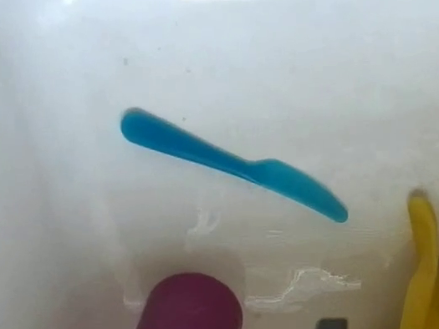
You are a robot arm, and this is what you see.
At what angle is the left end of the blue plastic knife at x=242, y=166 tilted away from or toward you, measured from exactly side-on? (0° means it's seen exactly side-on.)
4 deg away from me.
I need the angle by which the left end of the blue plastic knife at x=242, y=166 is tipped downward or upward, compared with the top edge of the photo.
21 deg upward.
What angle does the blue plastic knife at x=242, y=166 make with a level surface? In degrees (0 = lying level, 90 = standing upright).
0 deg.
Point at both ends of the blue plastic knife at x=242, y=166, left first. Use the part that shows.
x=120, y=120 and x=351, y=207
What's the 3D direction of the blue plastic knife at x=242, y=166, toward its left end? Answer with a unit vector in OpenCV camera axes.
x=-0.94, y=-0.34, z=0.09
